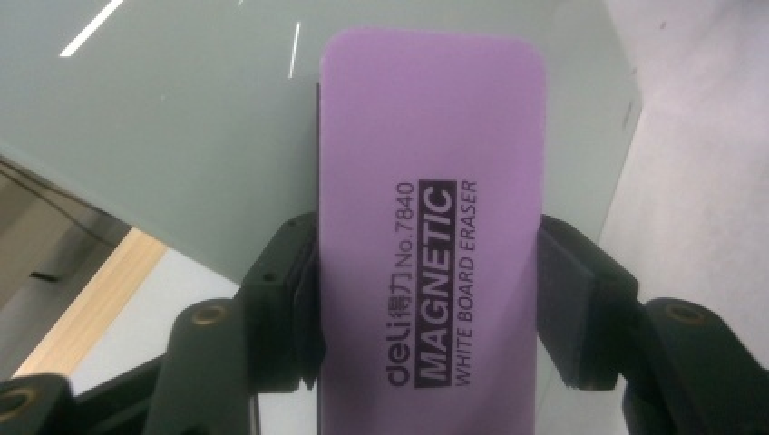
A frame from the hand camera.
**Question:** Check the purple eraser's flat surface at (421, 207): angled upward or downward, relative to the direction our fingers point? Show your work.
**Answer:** Normal (right, down, forward): x=0.09, y=0.00, z=-1.00
Fingers: x=0.00, y=-0.30, z=0.95
Result: up

